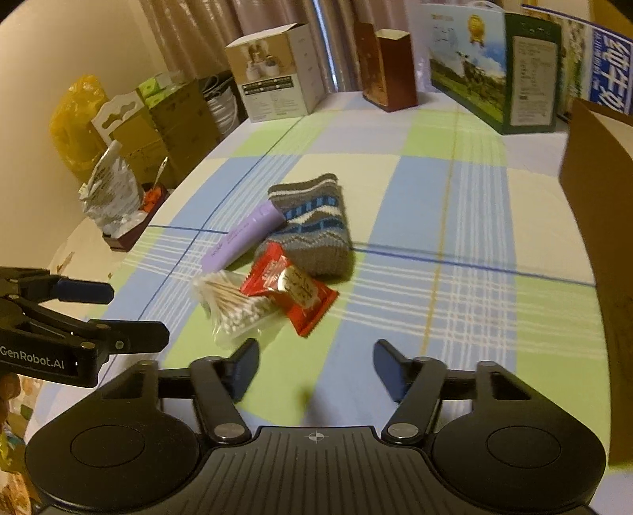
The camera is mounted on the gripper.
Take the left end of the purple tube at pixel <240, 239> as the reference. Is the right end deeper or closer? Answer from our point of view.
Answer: closer
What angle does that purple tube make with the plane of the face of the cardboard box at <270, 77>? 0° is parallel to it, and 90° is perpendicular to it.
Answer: 37°
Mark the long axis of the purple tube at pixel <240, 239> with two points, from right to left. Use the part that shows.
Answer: <277, 207> and <204, 273>
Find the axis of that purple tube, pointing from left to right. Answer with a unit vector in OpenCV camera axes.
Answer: (0.78, -0.62, -0.12)
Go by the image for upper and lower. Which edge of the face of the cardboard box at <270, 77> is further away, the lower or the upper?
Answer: the lower edge
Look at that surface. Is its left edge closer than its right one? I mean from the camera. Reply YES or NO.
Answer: NO
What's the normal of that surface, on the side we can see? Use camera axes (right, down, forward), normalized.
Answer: (-0.27, 0.76, -0.59)
